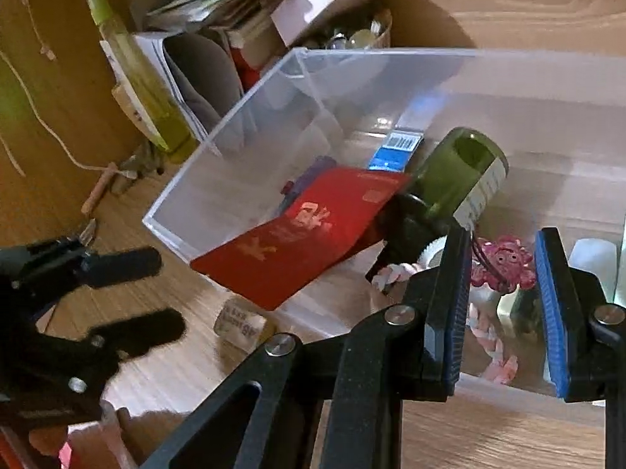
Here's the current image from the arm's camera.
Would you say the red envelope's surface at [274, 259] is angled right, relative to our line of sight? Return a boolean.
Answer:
False
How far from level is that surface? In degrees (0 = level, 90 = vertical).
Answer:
34 degrees
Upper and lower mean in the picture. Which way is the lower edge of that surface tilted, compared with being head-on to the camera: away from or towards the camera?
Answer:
Towards
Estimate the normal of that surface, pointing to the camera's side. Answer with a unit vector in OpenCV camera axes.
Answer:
[-0.08, -0.90, -0.43]
